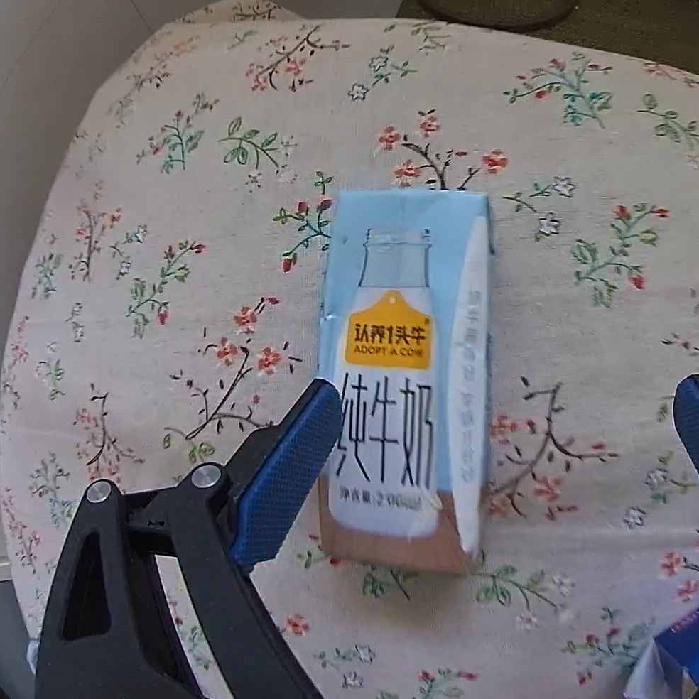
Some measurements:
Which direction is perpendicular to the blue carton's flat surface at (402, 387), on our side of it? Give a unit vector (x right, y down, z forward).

(-0.38, -0.07, -0.92)

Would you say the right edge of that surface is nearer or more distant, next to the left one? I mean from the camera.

Nearer

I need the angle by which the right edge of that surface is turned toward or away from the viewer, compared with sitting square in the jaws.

Toward the viewer by 2 deg

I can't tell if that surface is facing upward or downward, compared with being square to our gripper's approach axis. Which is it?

Upward

